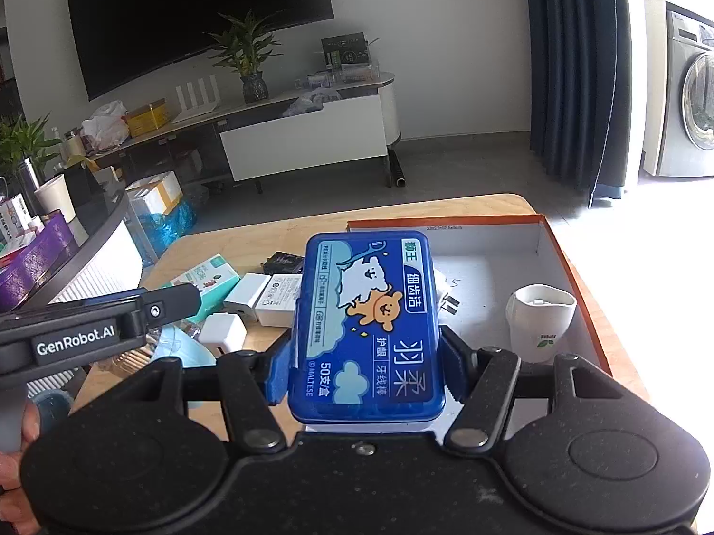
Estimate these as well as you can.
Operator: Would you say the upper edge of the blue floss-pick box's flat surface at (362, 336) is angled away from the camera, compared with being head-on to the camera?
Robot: yes
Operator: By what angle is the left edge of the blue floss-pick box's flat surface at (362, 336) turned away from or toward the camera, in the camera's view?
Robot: away by 5 degrees
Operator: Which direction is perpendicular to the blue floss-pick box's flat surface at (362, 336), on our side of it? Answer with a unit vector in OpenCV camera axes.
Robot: (-0.09, -0.56, -0.82)
